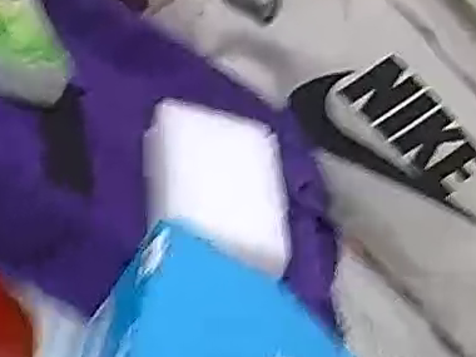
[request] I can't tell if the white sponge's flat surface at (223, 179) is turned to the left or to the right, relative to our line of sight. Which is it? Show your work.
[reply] Normal (right, down, forward): [0.32, -0.75, -0.58]
Result: To the right
